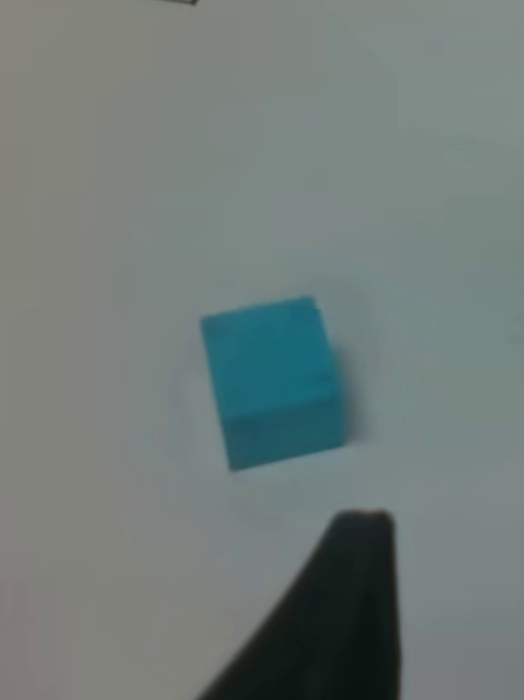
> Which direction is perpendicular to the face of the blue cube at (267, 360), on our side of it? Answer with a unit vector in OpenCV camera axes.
(-0.05, -0.52, -0.85)
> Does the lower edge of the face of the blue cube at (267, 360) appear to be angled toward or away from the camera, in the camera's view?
toward
